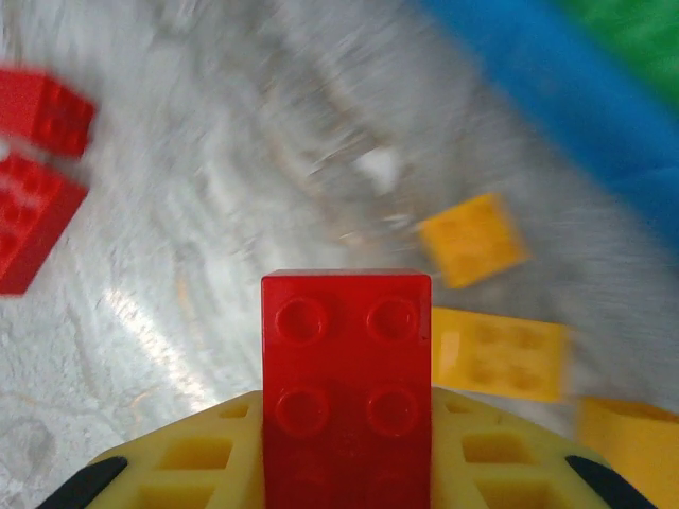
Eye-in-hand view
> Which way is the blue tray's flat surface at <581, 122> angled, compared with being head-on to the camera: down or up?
down
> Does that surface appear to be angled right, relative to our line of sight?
no
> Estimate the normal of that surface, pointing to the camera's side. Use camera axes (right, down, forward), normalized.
[-0.74, 0.68, -0.04]
